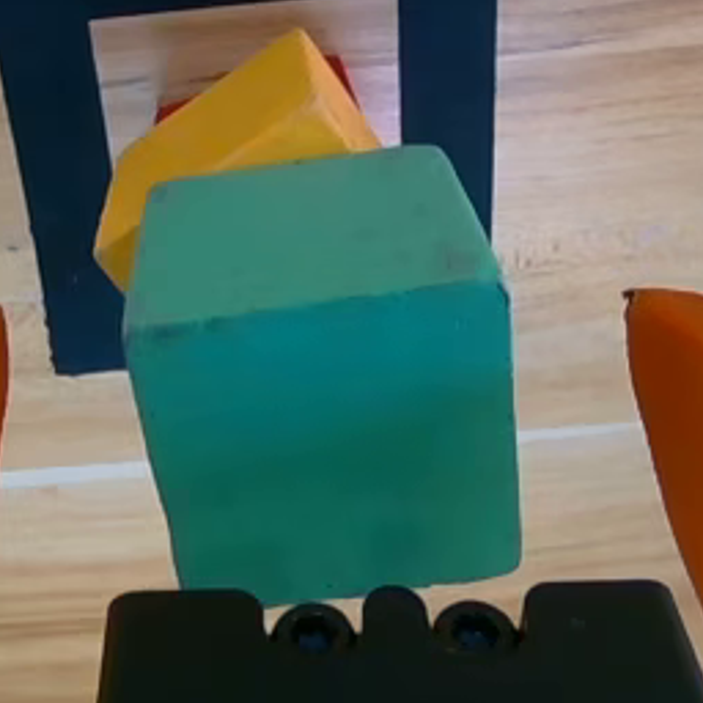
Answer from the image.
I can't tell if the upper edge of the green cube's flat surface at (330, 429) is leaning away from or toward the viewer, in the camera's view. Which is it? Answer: Toward.
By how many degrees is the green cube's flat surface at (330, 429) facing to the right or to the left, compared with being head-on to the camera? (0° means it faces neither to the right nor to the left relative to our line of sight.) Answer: Right by 6°.
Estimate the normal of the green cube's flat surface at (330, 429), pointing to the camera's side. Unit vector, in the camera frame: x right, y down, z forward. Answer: x=0.12, y=0.45, z=-0.89
